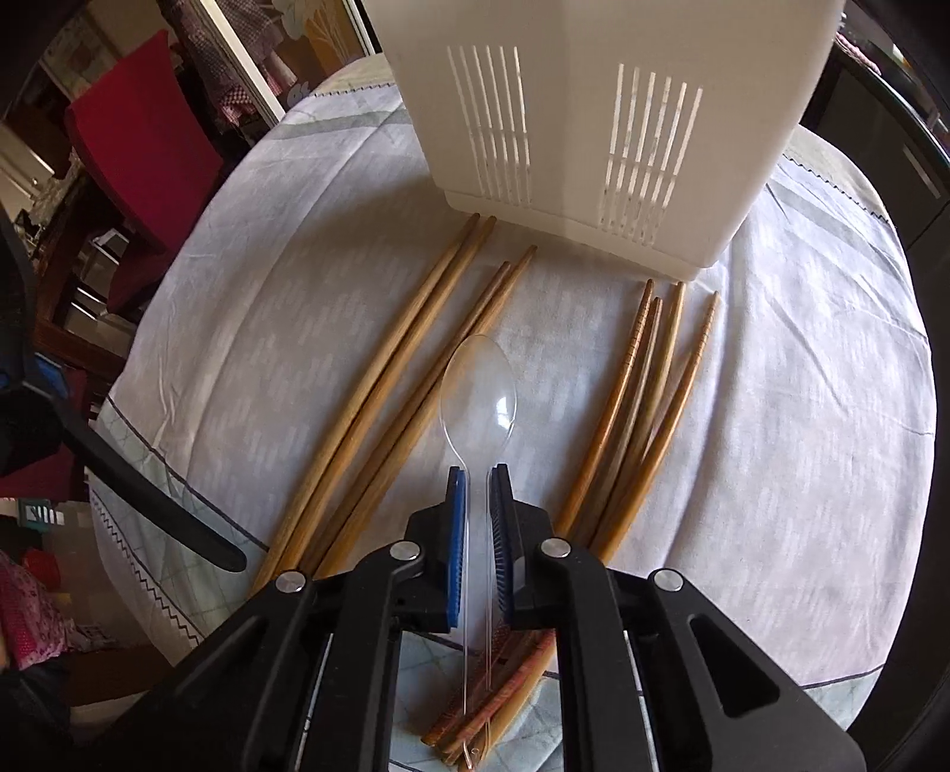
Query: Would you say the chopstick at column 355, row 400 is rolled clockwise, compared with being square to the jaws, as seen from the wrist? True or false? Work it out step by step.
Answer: Ends: upper column 478, row 214; lower column 255, row 596
Axis, lower to upper (right, down, forward): (0.49, -0.85, 0.18)
Fingers: (-0.01, -0.24, 0.97)
Result: true
